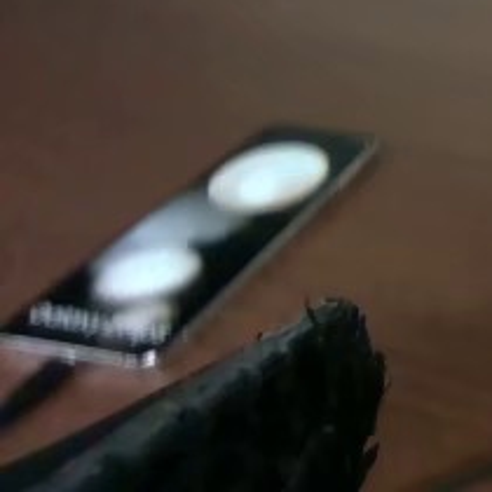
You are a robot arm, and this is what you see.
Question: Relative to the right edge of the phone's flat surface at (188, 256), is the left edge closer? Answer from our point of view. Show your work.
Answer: Normal (right, down, forward): x=-0.23, y=-0.77, z=-0.59
Result: No.

